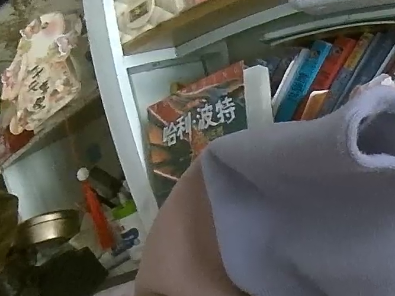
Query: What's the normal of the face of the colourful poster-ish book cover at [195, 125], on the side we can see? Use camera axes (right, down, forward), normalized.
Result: x=-0.72, y=0.04, z=-0.70
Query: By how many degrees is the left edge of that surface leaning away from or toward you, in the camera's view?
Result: 46 deg away from me.
